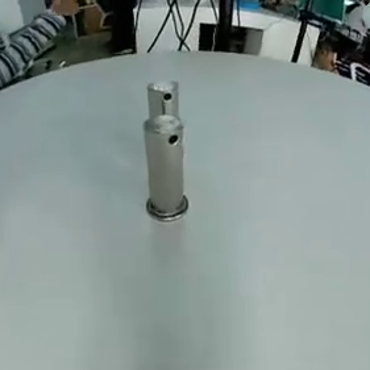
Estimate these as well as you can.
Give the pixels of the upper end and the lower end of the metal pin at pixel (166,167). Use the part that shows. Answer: (163,115) and (169,220)
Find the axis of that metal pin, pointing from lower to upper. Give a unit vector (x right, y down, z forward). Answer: x=0.01, y=-0.74, z=-0.67
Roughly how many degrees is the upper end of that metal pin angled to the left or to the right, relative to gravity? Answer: 0 degrees
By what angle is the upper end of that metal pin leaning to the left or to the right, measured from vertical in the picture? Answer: 3 degrees left
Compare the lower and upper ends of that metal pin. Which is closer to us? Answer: Upper
